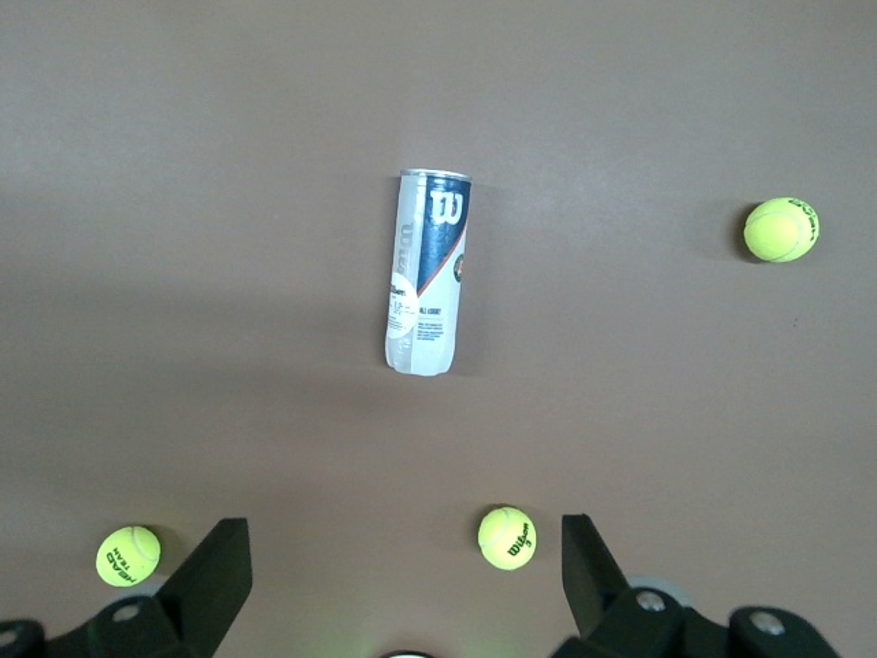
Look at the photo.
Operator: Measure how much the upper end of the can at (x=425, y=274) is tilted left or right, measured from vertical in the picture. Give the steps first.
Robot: Ends: upper (x=433, y=170); lower (x=418, y=375)
Result: Right by 4°
